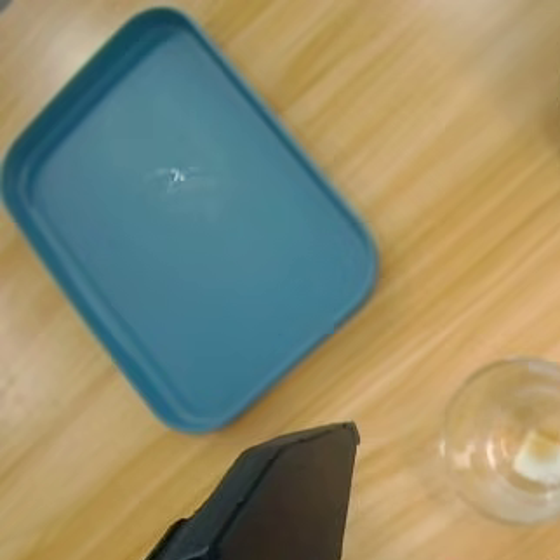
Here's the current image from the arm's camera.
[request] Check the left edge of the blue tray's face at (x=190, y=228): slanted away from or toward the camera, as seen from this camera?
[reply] away
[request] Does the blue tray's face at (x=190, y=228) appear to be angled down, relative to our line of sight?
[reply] no
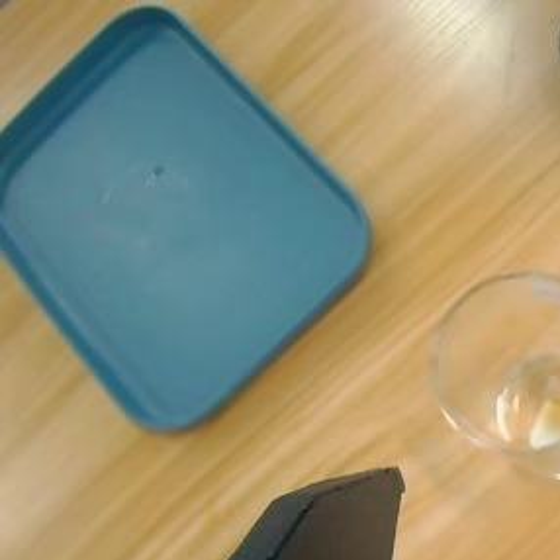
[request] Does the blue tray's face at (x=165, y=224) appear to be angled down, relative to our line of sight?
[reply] no
